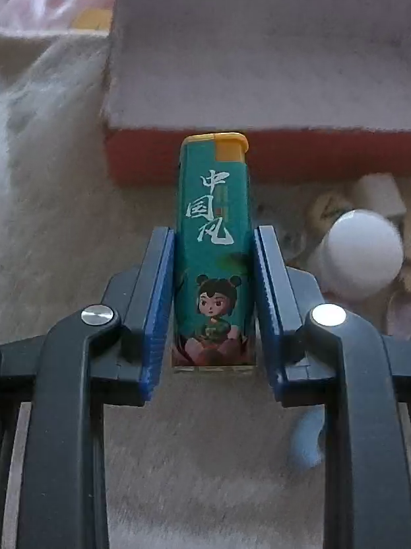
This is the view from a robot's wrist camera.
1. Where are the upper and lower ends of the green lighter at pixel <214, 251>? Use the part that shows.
<213, 133> and <216, 368>
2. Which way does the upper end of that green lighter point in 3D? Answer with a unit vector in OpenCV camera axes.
(0.00, -0.97, 0.24)
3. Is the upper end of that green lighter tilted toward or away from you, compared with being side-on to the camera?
away
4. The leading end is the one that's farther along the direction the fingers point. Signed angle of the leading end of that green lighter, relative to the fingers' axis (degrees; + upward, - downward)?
41
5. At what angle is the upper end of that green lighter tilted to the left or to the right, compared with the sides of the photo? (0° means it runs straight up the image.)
1 degree left
